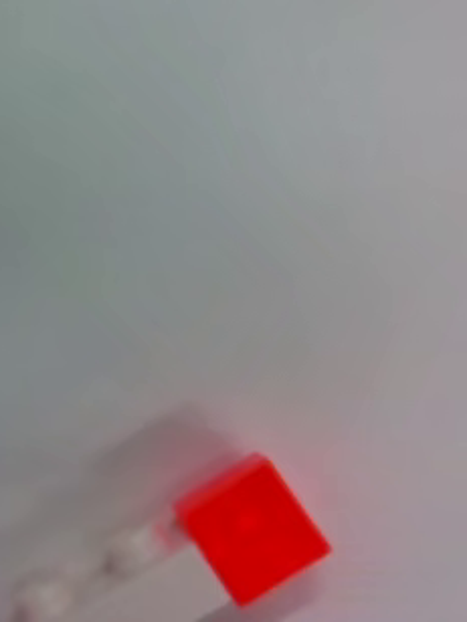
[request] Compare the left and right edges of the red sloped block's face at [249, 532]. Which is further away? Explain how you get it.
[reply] Normal (right, down, forward): x=0.16, y=-0.12, z=-0.98
Result: Right.
